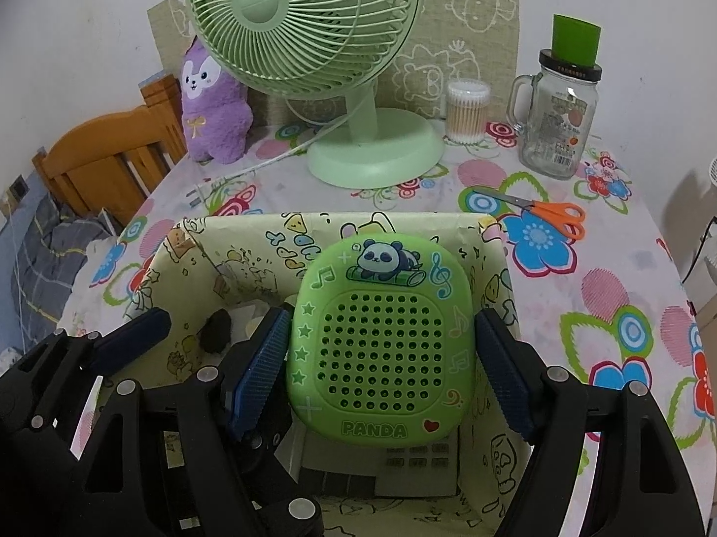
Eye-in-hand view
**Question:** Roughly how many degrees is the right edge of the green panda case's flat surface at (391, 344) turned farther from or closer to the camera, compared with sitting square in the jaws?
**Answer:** 2 deg closer

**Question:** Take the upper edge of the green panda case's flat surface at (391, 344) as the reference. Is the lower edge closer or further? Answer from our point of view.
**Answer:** Closer

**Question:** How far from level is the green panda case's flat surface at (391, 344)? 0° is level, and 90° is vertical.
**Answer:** 10 deg

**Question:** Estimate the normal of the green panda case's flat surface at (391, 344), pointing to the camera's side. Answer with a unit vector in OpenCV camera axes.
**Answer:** x=-0.09, y=-0.45, z=-0.89

